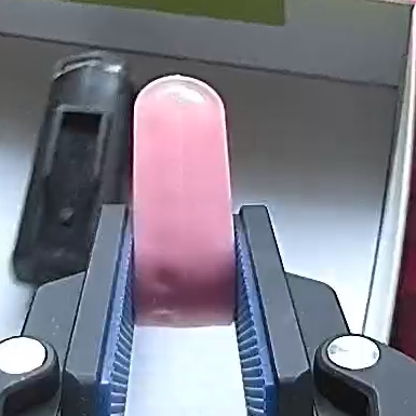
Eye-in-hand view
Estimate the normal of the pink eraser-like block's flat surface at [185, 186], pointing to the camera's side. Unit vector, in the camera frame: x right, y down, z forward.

x=-0.07, y=-0.38, z=-0.92

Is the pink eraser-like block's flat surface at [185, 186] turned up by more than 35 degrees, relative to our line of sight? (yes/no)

no

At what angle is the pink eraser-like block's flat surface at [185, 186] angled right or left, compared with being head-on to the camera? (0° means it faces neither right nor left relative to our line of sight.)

left by 6 degrees

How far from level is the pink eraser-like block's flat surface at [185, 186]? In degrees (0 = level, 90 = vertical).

9 degrees

